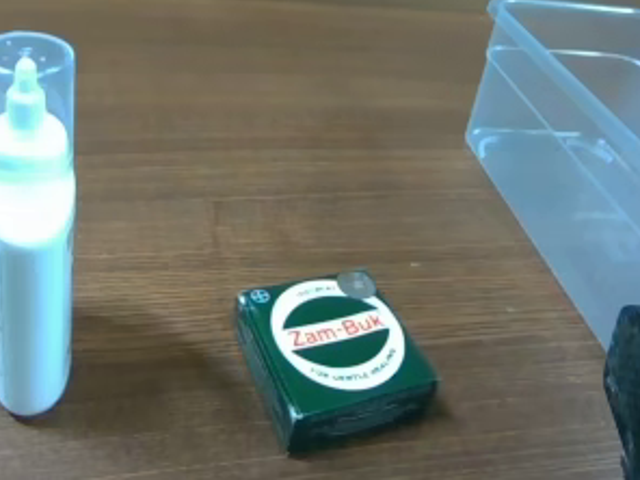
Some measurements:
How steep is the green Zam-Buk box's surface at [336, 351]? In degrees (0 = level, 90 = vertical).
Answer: 4°
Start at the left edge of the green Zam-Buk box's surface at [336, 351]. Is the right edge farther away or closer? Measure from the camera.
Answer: farther away
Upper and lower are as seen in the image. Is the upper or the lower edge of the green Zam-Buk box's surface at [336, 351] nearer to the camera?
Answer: lower
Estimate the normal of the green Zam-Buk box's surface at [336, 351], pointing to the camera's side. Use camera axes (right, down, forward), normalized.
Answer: (0.20, -0.69, -0.70)
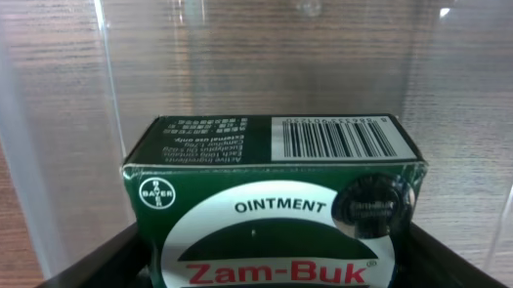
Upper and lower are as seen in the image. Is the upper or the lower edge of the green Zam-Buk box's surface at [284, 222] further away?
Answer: lower
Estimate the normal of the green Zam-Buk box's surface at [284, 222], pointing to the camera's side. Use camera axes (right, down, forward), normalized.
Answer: (-0.05, 0.45, -0.89)
